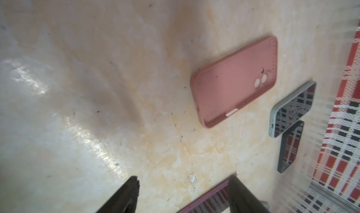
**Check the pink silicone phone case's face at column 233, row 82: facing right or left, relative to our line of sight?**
right

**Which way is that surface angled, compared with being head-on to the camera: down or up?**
down

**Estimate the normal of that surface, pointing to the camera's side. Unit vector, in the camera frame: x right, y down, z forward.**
x=0.44, y=0.31, z=-0.84

